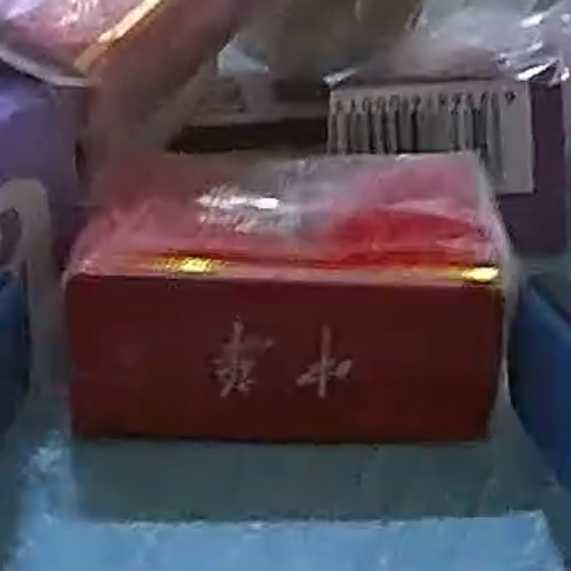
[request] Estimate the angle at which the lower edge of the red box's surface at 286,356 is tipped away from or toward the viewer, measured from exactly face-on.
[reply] 30 degrees away
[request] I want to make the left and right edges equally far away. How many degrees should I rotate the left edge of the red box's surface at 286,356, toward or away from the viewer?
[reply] Turn it 3 degrees toward the viewer
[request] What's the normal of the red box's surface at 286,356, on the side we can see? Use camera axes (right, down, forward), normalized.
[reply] [-0.04, 0.44, -0.89]
